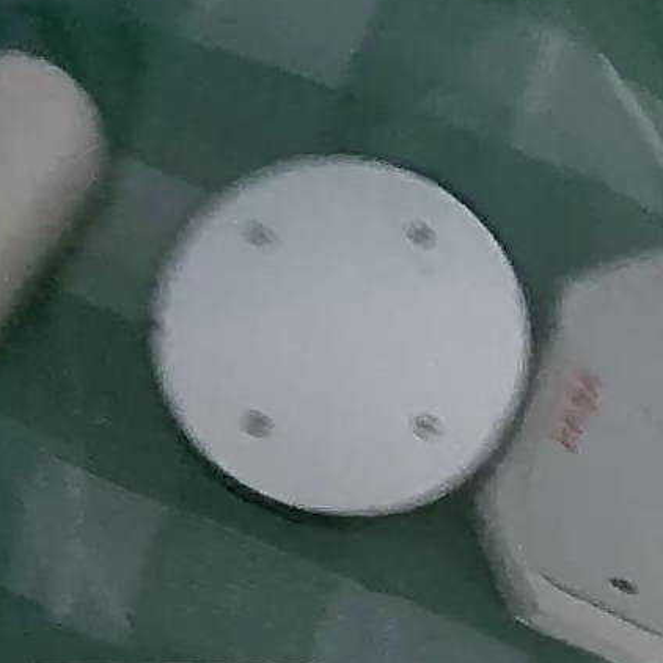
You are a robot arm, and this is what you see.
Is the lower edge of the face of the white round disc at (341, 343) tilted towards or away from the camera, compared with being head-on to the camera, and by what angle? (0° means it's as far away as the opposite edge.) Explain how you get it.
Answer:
Normal (right, down, forward): x=-0.03, y=-0.27, z=-0.96
Result: towards the camera by 15°
